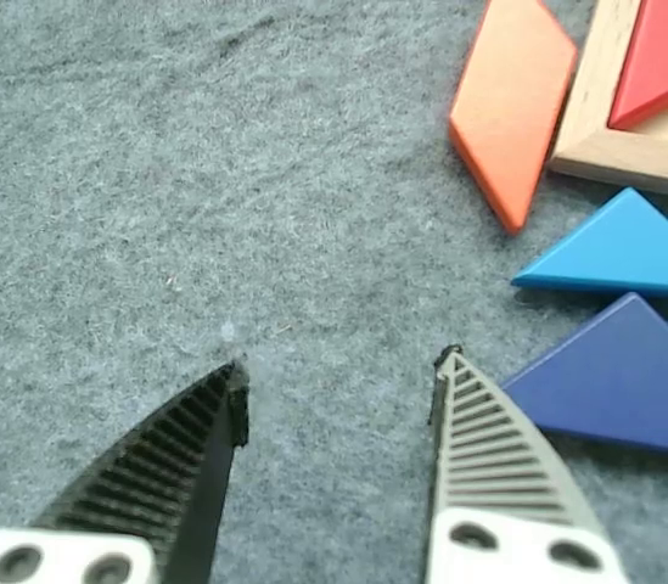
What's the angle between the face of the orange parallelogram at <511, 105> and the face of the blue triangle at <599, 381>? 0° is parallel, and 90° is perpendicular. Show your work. Normal (right, down, forward): [-0.14, -0.18, -0.97]
Other normal: [-0.17, -0.21, -0.96]
Result: 2 deg
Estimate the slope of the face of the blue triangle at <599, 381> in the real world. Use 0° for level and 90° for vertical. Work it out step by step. Normal (right, down, forward): [-0.17, -0.21, -0.96]
Up: [-0.17, -0.19, -0.97]
Result: 1 deg
